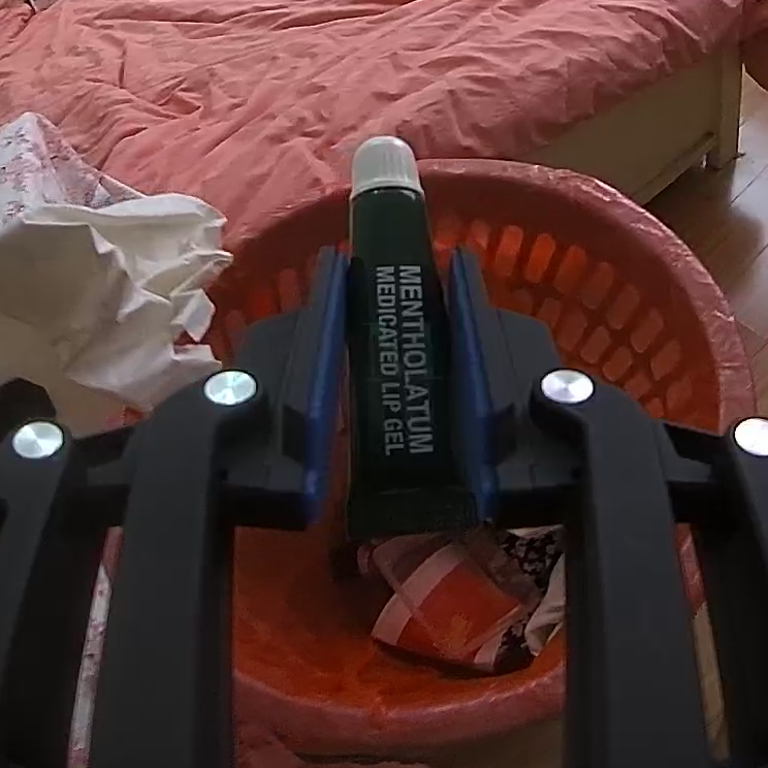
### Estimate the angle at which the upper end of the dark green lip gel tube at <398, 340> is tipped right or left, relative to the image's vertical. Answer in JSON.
{"direction": "left", "degrees": 3}

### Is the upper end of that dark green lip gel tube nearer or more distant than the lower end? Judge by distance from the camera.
More distant

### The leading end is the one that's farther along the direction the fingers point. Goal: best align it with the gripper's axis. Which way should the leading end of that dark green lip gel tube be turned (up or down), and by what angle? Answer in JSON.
{"turn": "down", "degrees": 28}

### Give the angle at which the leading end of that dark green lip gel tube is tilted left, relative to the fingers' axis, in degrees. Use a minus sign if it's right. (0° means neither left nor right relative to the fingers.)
3

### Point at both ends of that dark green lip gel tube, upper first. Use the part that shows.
<388, 136> and <408, 541>

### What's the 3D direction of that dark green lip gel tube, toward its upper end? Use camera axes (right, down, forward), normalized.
(-0.03, -0.92, 0.39)

